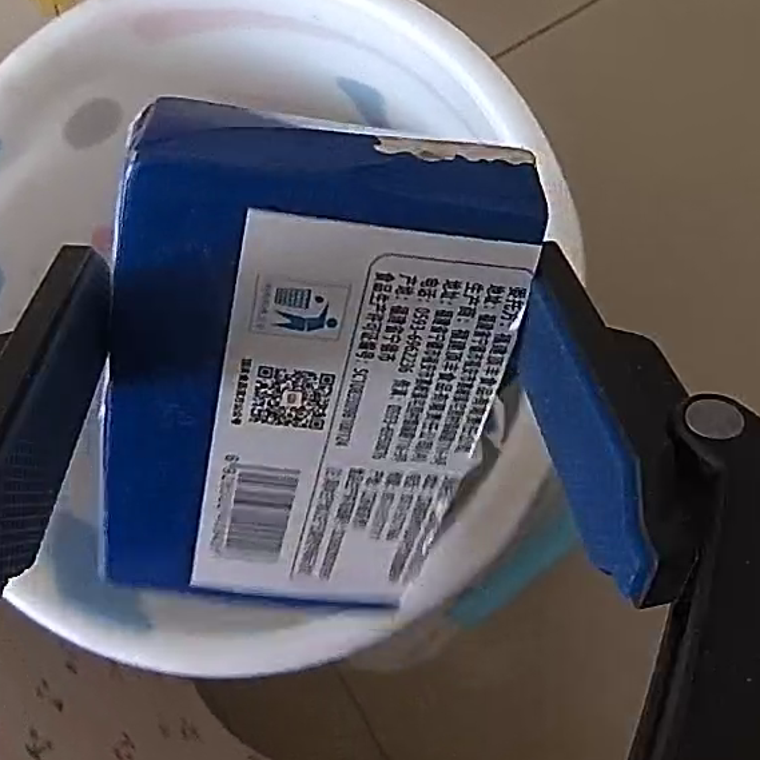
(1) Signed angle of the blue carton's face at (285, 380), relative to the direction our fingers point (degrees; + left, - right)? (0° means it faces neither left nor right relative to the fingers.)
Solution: 2
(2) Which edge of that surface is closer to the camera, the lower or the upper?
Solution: the upper edge
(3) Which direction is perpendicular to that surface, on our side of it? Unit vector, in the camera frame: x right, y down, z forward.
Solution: x=0.05, y=0.53, z=-0.85
